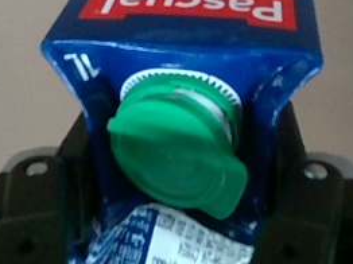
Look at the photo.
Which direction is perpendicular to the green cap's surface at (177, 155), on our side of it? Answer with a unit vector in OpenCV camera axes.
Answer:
(-0.29, 0.61, -0.74)
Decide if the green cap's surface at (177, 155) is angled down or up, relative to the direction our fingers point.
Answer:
down
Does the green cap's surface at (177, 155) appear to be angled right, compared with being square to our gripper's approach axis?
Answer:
nope
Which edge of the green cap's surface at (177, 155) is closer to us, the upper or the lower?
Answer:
upper
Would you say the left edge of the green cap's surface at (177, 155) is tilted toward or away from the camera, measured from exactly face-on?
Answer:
away
